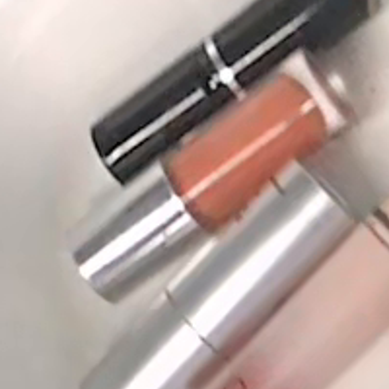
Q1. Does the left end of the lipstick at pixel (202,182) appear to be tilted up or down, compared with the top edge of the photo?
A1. Down

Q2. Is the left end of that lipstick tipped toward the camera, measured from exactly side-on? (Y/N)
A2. N

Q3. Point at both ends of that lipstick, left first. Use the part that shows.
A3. (83,276) and (326,84)

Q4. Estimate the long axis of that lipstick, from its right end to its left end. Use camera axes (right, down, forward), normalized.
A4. [-0.76, 0.57, 0.31]

